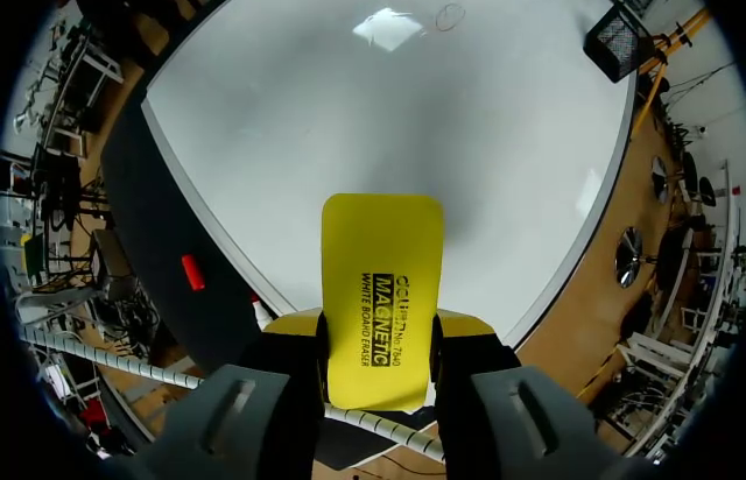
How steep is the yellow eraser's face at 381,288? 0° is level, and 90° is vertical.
5 degrees
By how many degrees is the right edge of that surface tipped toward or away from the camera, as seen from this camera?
Away by 2 degrees
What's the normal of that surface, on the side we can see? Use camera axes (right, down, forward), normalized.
[-0.01, 0.01, -1.00]
